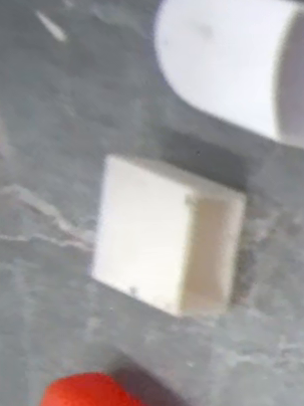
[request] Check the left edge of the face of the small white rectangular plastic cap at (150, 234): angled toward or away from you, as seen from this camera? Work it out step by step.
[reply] Normal (right, down, forward): (-0.81, 0.00, -0.58)
Result: Away from me
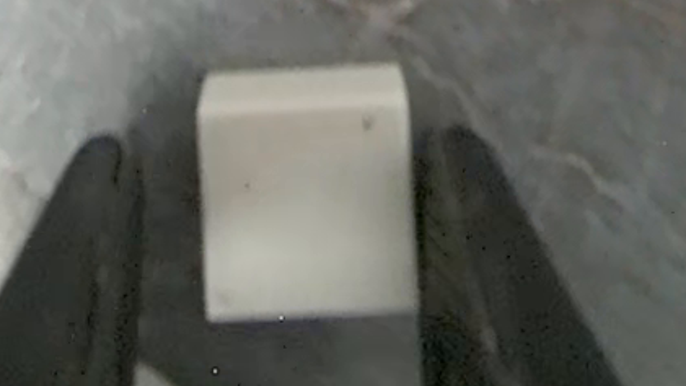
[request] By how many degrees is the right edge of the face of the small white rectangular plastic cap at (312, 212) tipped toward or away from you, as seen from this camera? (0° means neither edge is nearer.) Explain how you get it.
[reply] Normal (right, down, forward): (-0.11, 0.45, -0.89)
Result: Toward me by 9°
